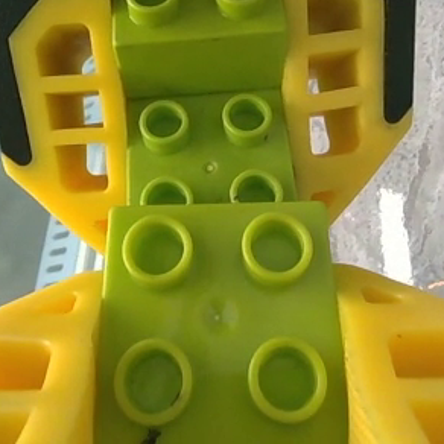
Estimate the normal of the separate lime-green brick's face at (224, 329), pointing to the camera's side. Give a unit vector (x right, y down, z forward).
(-0.03, -0.37, -0.93)

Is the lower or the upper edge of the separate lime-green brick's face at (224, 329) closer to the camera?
lower

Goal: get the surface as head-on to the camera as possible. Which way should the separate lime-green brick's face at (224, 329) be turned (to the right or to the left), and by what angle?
turn it 2° right

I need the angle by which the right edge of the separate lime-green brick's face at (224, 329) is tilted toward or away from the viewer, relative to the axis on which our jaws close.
2° toward

